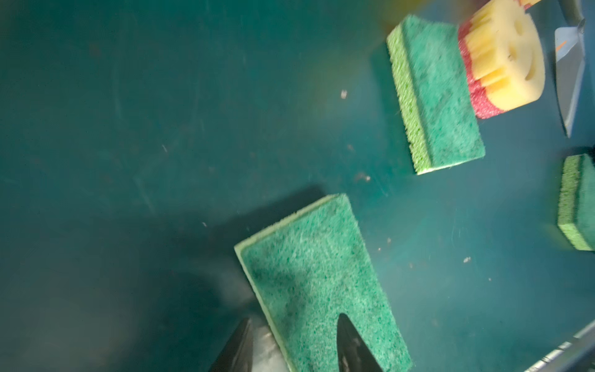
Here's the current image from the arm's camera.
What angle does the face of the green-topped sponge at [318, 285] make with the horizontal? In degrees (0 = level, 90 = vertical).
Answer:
1 degree
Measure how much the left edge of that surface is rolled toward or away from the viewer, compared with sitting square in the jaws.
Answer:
22 degrees toward the viewer
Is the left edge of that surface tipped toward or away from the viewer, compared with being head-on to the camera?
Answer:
toward the viewer
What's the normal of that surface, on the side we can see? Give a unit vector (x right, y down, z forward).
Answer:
x=0.40, y=-0.17, z=-0.90
